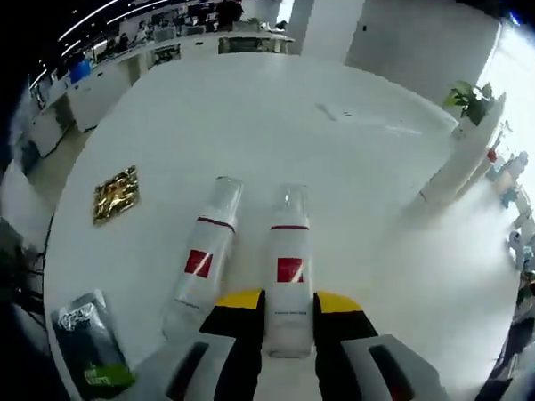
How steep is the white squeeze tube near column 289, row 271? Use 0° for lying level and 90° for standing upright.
3 degrees
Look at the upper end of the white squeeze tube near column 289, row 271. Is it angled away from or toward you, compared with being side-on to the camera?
away
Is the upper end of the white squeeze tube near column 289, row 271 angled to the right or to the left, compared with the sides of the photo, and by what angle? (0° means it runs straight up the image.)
1 degree right
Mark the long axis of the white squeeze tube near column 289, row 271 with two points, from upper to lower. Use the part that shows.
column 291, row 184 and column 288, row 357
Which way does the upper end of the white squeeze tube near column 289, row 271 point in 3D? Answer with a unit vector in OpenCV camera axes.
(0.09, -0.78, 0.62)
